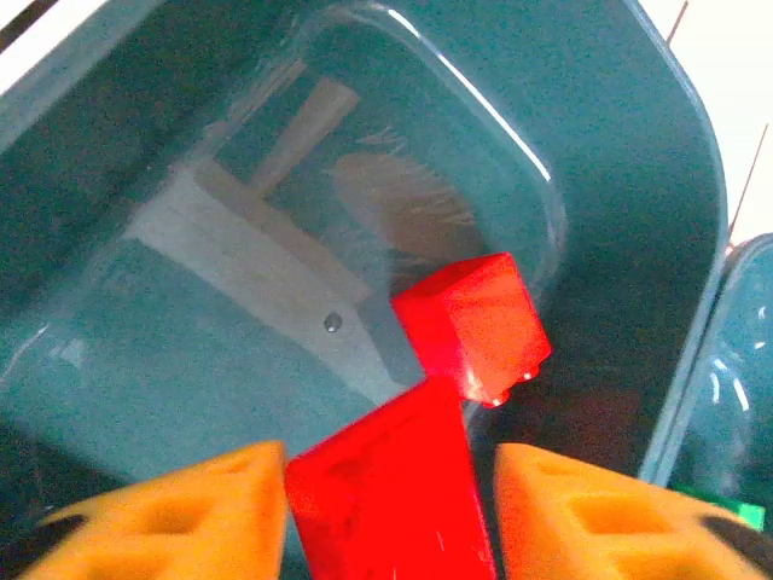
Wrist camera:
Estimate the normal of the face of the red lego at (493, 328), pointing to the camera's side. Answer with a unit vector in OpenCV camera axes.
(0.43, -0.09, -0.90)
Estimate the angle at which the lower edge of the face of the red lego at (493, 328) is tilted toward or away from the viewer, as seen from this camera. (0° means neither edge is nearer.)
1 deg toward
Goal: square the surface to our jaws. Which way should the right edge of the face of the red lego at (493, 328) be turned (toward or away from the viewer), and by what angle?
Turn it 25 deg toward the viewer
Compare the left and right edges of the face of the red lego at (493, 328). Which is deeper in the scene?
Right
